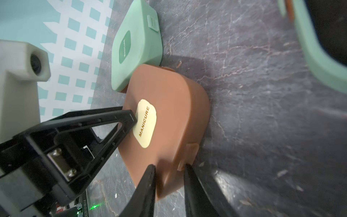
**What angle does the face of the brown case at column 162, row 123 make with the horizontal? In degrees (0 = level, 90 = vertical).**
1°

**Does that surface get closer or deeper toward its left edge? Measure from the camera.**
deeper

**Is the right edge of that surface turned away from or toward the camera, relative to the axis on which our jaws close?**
toward

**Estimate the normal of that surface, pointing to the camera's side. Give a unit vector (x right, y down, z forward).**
x=-0.70, y=-0.13, z=-0.71

